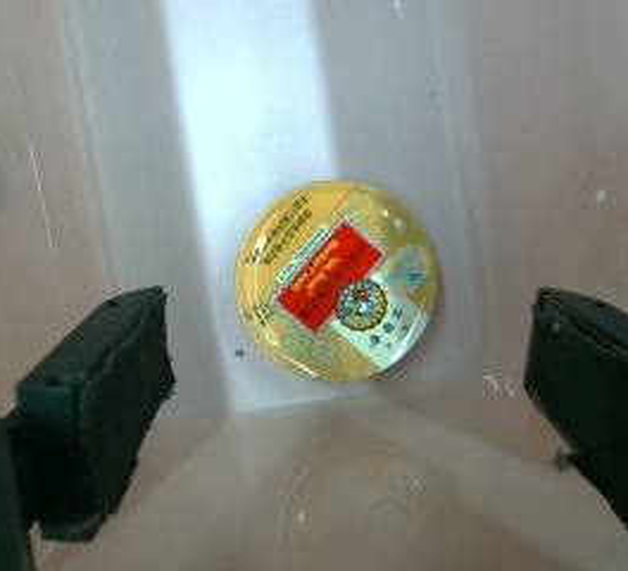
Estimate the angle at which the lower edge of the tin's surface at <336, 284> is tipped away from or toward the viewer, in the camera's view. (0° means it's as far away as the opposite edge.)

away from the viewer by 3 deg

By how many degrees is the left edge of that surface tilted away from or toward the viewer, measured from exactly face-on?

toward the viewer by 5 deg

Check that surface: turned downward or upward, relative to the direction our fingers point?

upward

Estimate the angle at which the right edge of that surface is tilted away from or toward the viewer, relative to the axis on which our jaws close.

away from the viewer by 1 deg

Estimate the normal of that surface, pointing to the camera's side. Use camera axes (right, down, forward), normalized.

x=0.04, y=0.06, z=-1.00

